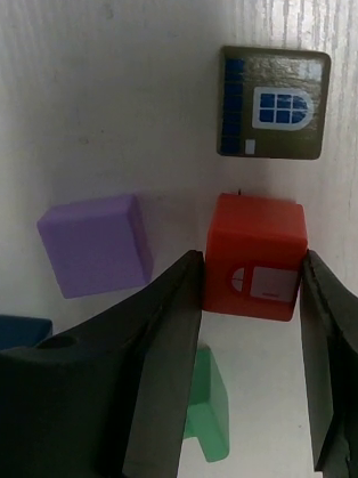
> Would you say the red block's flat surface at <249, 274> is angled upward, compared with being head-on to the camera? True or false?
False.
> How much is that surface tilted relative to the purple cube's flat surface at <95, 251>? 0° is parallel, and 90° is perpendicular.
8 degrees.
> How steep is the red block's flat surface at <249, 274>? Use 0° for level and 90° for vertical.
6 degrees.
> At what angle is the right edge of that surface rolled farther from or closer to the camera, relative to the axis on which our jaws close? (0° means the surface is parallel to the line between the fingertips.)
1 degree farther from the camera.
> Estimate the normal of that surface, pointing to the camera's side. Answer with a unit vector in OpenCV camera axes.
(-0.17, 0.39, -0.91)
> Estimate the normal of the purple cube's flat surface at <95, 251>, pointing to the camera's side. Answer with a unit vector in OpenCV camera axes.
(-0.04, 0.43, -0.90)
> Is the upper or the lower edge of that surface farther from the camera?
The lower edge.
